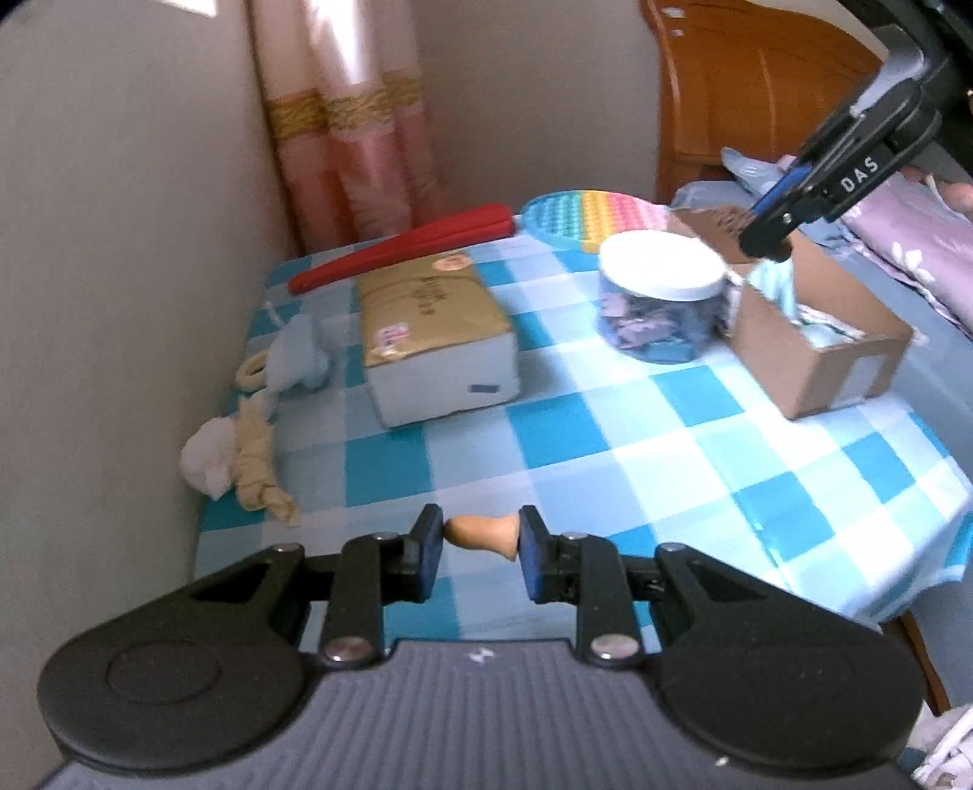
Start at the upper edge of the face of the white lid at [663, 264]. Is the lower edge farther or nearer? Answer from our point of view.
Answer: Nearer
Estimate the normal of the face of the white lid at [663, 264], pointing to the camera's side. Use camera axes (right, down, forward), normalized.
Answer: [-0.09, -0.70, -0.71]
